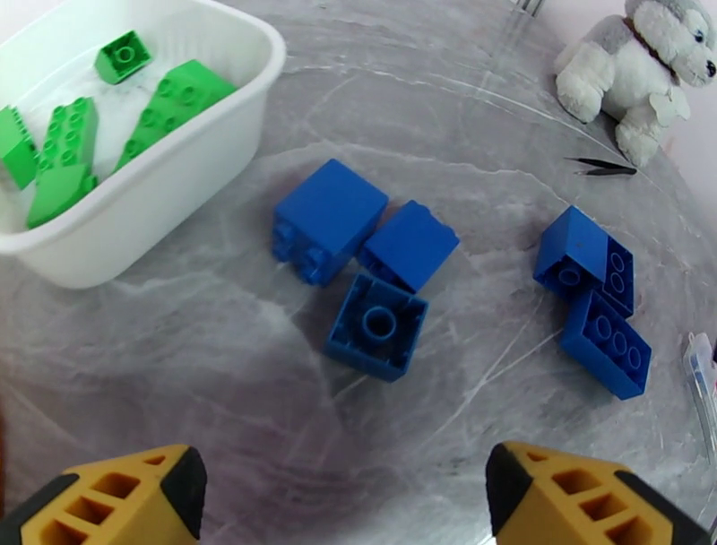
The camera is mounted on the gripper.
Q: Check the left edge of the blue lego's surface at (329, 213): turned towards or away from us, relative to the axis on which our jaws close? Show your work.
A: Normal (right, down, forward): x=0.21, y=-0.42, z=-0.88
Line between the fingertips: x=1.00, y=0.00, z=0.04
Result: Towards us.
